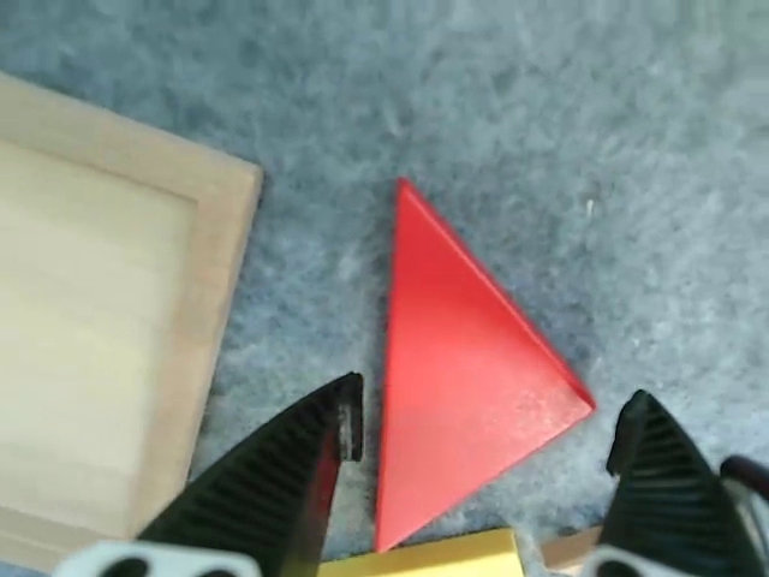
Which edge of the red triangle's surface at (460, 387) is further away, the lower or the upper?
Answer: The lower edge.
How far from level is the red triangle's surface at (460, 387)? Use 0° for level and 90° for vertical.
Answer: 3 degrees.
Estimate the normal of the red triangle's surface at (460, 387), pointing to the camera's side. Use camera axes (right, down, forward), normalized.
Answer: x=-0.09, y=0.35, z=-0.93
